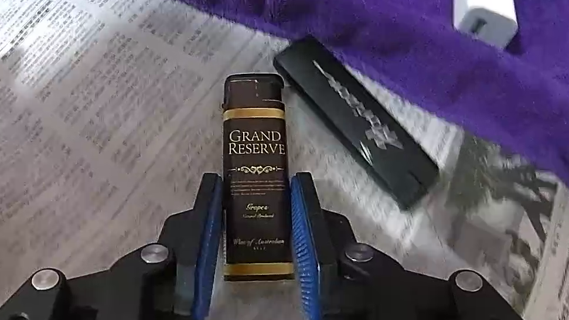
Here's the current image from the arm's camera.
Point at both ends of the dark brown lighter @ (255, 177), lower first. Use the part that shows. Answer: (255, 280) and (254, 73)
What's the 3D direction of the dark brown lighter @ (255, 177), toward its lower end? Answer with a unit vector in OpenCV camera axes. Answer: x=0.04, y=0.95, z=-0.30
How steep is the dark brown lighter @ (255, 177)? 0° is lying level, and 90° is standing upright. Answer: 2 degrees.
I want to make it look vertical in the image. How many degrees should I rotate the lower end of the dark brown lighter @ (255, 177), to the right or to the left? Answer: 0 degrees.
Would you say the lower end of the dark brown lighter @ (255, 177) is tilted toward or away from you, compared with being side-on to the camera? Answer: Toward me.
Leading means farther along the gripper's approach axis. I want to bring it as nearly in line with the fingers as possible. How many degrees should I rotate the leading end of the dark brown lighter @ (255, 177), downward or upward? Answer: Turn it 47 degrees downward.
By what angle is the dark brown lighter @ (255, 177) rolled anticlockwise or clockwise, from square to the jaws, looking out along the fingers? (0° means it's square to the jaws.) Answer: 1 degree anticlockwise.
